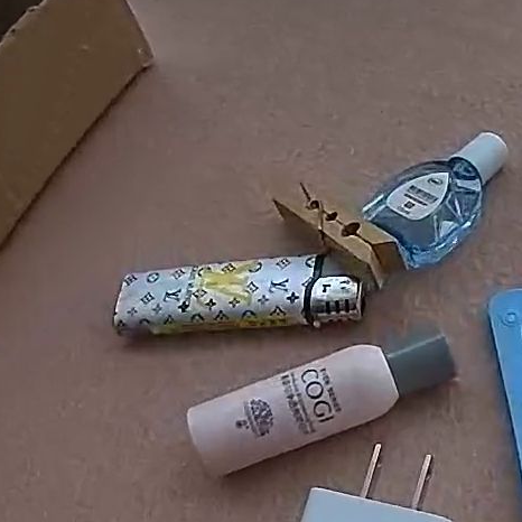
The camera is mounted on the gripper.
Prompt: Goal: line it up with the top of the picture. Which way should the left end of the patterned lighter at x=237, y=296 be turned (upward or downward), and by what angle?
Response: turn it up by 6°

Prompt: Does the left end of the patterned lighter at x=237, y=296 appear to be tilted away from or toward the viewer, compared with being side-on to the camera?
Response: away

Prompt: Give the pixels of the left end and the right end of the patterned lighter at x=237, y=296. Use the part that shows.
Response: x=112, y=309 and x=363, y=285

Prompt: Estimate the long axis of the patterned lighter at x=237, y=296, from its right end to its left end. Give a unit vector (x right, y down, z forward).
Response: x=-0.95, y=0.09, z=0.31

